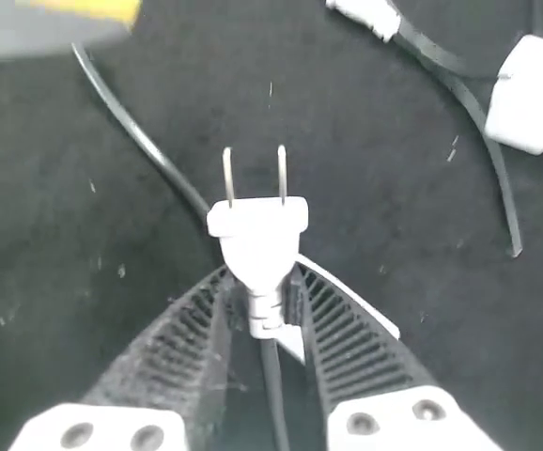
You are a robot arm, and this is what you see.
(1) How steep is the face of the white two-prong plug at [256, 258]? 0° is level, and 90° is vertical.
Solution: 37 deg
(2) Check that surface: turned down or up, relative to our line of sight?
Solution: down
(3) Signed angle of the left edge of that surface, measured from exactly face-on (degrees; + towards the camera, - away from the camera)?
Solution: -4
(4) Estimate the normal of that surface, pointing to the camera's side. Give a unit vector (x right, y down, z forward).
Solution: [-0.04, 0.35, -0.94]
